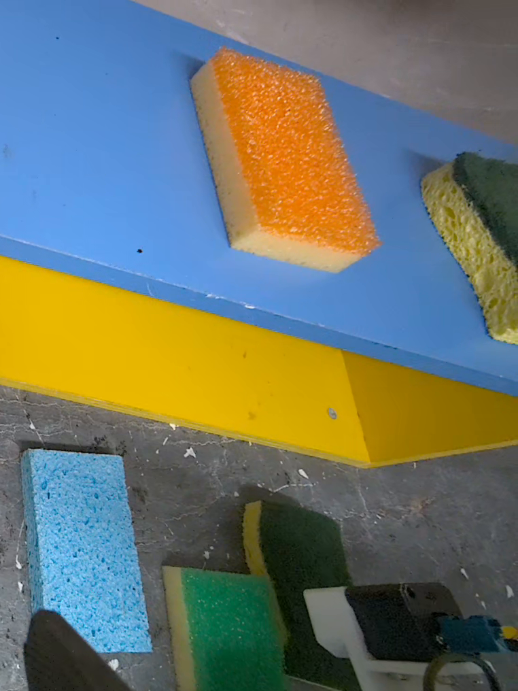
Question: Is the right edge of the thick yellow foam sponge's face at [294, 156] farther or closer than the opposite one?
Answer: farther

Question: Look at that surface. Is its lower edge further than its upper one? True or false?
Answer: false

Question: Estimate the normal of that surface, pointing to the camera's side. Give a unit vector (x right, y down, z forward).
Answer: [0.73, -0.39, -0.56]

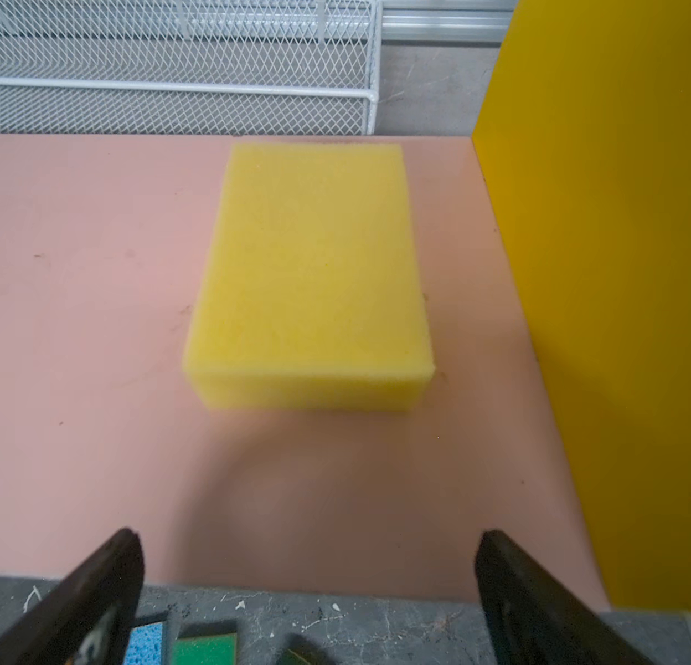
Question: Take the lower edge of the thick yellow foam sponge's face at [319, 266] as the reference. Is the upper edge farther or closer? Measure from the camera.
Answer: farther

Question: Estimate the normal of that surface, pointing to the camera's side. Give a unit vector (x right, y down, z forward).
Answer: [0.05, -0.51, -0.86]

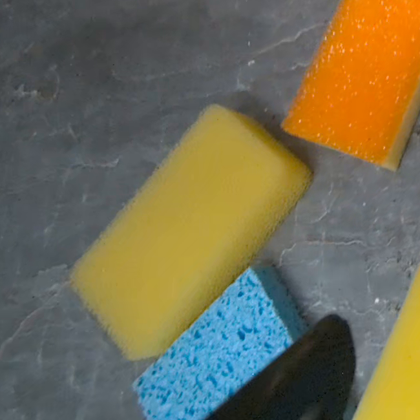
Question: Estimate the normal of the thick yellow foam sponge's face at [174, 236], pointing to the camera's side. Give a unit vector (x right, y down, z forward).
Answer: [-0.68, -0.13, -0.72]

